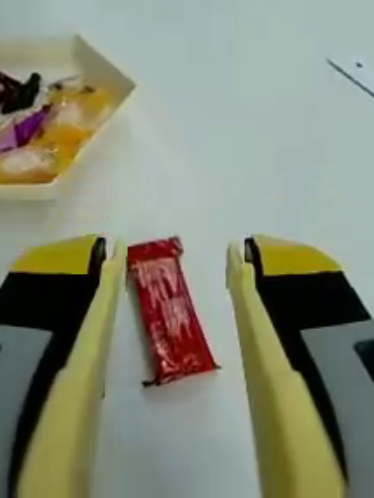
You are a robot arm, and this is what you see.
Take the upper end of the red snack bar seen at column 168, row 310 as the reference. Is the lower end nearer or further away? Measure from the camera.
Nearer.
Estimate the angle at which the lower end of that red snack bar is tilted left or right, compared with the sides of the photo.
Right by 19°.
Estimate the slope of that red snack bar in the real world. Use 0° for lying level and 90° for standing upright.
4°.
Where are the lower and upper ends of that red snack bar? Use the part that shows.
column 192, row 377 and column 146, row 242
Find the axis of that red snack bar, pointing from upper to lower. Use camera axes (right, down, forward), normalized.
x=0.30, y=0.79, z=-0.53
